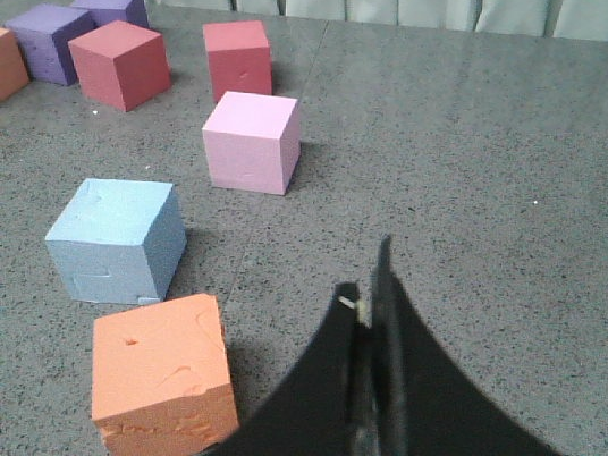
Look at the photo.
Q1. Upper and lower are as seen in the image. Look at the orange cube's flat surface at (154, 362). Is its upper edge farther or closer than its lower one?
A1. Farther

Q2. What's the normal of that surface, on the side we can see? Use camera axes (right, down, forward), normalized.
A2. x=-0.01, y=-0.71, z=-0.70

